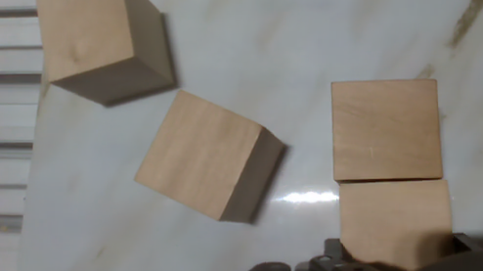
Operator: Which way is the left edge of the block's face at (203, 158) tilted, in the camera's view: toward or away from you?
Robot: Away.
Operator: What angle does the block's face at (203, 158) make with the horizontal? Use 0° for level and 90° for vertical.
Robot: 1°.
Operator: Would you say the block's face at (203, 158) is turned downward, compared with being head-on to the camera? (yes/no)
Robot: No.
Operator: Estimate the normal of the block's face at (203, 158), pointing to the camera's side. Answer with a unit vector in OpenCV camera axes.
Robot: [-0.25, -0.19, -0.95]
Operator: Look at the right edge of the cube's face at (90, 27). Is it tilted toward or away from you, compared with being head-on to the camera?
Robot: Toward.
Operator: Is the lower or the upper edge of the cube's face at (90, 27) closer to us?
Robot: Lower.
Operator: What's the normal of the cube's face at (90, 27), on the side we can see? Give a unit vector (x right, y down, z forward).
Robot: [-0.26, -0.17, -0.95]
